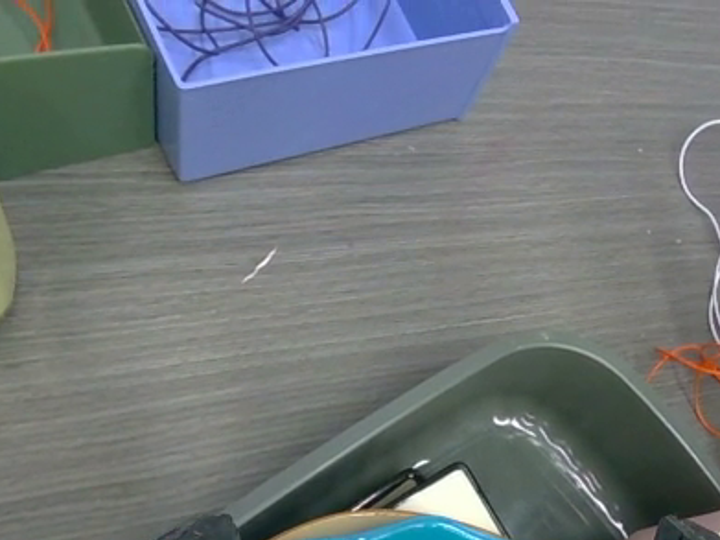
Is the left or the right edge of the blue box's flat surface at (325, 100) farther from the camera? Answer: the right edge
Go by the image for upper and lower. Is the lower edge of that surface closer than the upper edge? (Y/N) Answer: N
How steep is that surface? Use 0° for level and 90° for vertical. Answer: 89°
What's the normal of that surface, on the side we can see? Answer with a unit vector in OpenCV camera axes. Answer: x=0.42, y=0.86, z=-0.30
